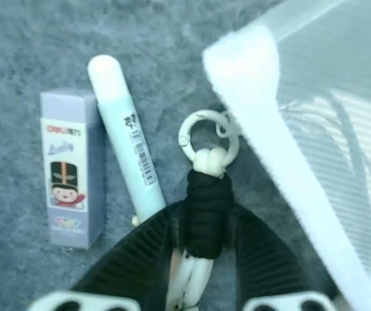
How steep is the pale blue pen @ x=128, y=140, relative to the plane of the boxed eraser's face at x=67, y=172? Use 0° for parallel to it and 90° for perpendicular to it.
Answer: 1°.
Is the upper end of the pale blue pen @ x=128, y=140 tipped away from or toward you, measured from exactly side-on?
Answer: Toward.
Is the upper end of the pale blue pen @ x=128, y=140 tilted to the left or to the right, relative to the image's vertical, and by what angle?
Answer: Left by 18°.
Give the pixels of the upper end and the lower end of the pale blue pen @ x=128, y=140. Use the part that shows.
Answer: x=100, y=55 and x=153, y=219
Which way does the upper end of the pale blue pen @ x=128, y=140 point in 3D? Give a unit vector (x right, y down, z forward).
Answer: x=-0.24, y=-0.93, z=-0.27
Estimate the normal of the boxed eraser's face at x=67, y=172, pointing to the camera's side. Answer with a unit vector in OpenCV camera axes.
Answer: x=-0.14, y=0.33, z=-0.93
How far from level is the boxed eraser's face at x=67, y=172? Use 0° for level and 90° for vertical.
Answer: 1°.
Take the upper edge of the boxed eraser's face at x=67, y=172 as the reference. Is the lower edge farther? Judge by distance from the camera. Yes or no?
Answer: Yes.
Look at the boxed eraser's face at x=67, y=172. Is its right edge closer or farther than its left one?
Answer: Closer.
